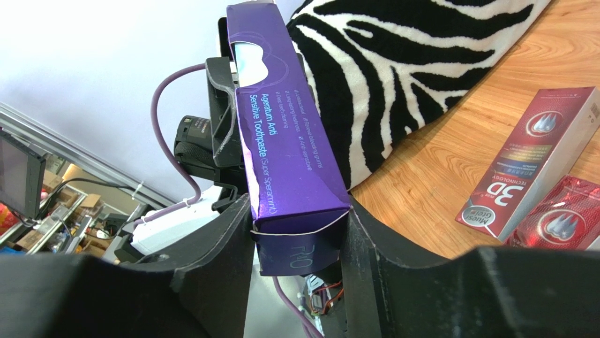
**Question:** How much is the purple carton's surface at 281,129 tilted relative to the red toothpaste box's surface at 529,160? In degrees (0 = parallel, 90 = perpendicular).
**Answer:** 51 degrees

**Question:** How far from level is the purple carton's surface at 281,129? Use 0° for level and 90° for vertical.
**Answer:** 50 degrees

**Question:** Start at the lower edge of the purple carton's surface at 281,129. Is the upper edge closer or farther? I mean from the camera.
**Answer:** Farther

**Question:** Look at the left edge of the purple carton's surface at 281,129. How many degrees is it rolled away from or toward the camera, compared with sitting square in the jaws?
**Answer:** 1 degree toward

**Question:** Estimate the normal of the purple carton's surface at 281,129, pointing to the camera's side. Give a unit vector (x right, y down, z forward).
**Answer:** [0.01, -0.64, -0.76]

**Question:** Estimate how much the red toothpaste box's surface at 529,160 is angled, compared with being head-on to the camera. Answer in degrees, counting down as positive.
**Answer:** -36

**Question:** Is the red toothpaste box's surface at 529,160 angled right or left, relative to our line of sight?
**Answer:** Left

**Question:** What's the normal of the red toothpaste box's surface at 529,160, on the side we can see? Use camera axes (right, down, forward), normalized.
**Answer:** [-0.75, -0.53, -0.39]

